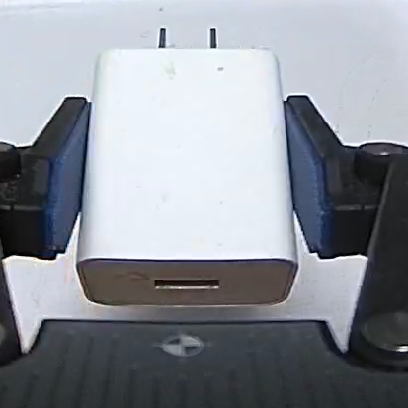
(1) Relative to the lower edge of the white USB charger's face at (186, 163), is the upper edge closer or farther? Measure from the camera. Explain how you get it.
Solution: Normal (right, down, forward): [0.01, -0.40, -0.92]
Result: Farther
